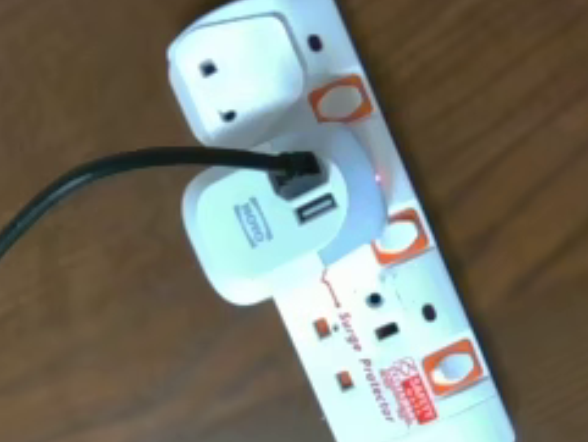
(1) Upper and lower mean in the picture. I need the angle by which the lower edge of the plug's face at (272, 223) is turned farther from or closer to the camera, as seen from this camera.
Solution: 1 degree farther from the camera.
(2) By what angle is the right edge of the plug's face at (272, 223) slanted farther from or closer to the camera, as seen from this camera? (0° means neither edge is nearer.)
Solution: 8 degrees closer to the camera.
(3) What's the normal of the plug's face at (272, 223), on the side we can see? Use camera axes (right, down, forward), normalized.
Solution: x=-0.10, y=0.01, z=-0.99
